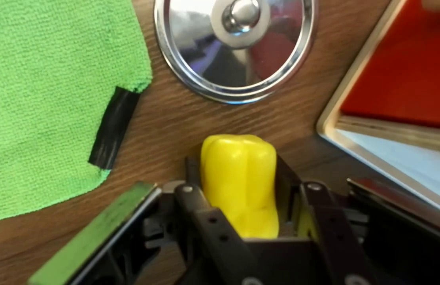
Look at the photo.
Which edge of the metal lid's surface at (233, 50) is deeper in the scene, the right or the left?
The right edge.
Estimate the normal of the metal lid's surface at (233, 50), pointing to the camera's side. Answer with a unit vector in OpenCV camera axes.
[0.24, 0.23, -0.94]
